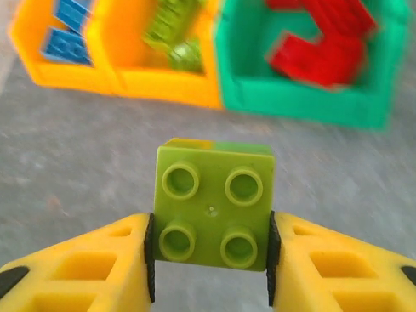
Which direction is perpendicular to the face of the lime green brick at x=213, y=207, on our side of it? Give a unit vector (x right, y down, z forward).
(-0.15, 0.16, -0.98)
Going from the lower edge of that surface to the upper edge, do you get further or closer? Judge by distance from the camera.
Closer
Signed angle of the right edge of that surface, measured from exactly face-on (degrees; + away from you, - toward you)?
-8
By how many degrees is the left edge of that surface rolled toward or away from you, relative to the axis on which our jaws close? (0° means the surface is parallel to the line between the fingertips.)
8 degrees away
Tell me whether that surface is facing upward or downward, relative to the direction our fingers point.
Up
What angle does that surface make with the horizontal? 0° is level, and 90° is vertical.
25 degrees
